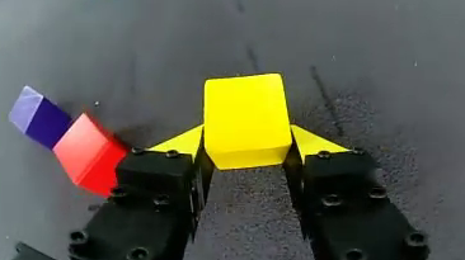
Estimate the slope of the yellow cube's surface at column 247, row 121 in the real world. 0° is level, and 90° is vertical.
10°
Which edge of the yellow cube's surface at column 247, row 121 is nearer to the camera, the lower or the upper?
lower
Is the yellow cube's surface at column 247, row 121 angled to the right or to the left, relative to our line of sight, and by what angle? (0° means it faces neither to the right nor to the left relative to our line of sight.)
left by 1°
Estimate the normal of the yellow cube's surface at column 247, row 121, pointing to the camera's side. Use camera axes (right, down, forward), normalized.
[-0.07, -0.28, -0.96]
